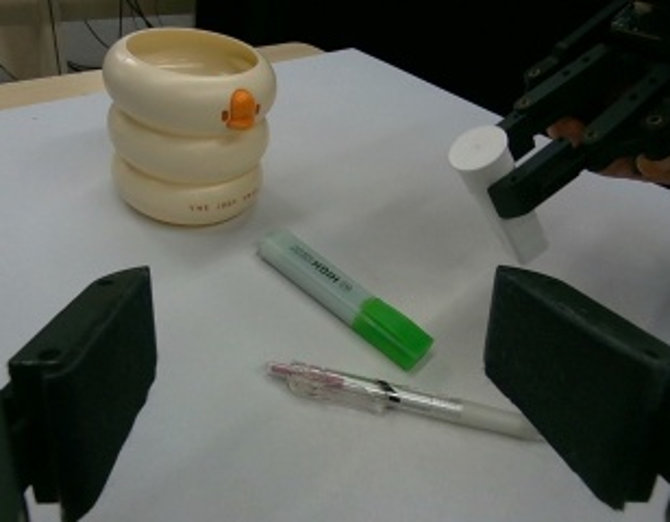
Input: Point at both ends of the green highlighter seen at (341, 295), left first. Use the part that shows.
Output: (264, 237) and (422, 357)
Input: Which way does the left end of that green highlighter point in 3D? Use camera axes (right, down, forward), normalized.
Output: x=-0.75, y=-0.55, z=0.36
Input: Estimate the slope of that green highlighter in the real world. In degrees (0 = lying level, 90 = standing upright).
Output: 0°
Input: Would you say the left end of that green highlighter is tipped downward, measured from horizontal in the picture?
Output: no
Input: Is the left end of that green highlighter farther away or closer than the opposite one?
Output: farther away
